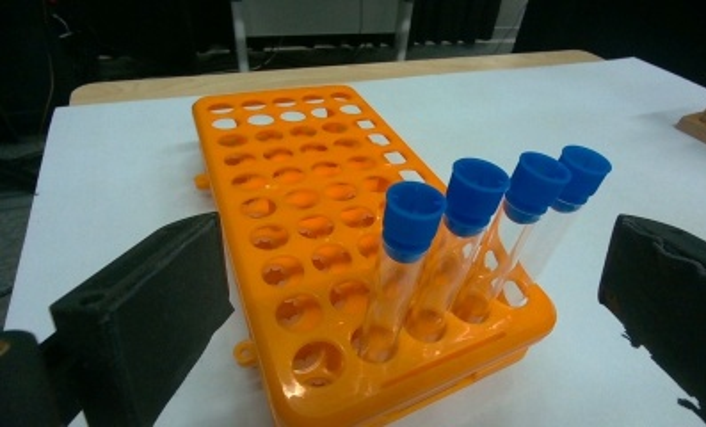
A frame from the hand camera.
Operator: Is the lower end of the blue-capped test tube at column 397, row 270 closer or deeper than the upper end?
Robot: Deeper.
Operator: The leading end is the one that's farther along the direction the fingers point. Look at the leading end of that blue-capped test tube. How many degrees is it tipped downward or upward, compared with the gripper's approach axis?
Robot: Down by 63°.
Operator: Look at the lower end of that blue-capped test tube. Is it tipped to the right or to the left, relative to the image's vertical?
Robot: Left.
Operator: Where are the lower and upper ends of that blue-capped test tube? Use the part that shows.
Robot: column 374, row 362 and column 419, row 183
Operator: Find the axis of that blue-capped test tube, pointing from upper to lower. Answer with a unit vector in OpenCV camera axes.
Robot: [-0.07, 0.71, 0.70]
